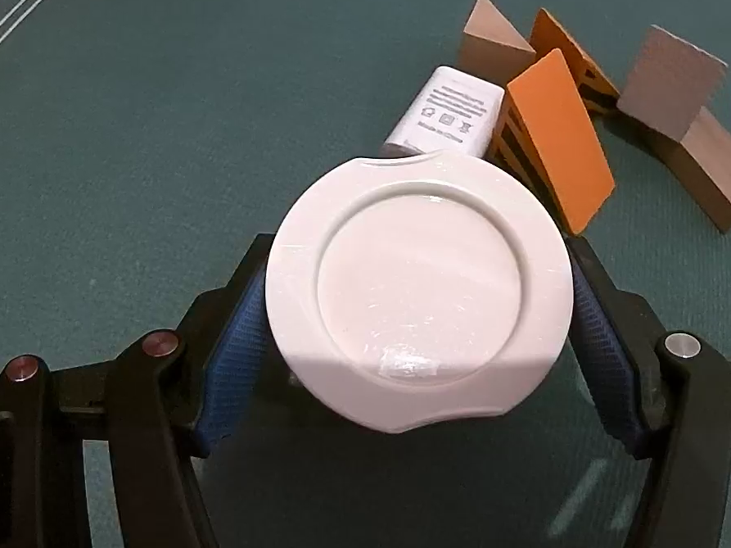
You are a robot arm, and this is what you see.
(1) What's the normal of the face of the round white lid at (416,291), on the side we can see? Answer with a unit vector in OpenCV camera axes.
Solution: x=-0.05, y=-0.36, z=-0.93
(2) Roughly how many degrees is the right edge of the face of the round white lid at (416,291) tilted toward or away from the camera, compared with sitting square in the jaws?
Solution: 1 degree away from the camera
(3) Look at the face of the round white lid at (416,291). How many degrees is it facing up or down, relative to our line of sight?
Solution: 19 degrees up
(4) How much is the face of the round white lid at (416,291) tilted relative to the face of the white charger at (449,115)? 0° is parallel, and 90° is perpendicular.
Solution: 6 degrees
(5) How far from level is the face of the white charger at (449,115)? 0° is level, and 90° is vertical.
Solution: 2 degrees
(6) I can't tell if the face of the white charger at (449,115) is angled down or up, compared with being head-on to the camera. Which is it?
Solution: up
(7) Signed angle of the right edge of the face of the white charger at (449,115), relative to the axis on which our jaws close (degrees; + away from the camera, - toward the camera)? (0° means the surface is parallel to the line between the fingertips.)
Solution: 5
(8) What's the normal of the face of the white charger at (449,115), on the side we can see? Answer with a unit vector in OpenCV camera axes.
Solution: x=0.02, y=-0.42, z=-0.91
